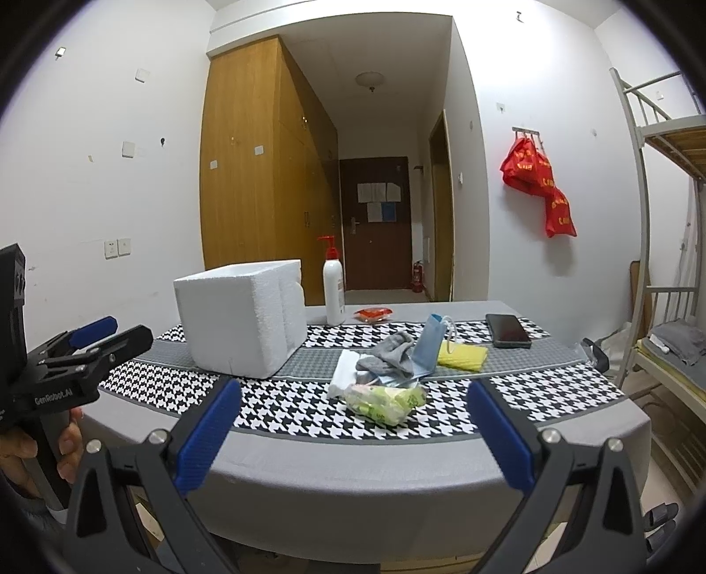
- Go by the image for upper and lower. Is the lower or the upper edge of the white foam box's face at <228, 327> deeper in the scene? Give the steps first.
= Normal (right, down, forward): x=-0.19, y=0.20, z=-0.96
Result: The lower edge.
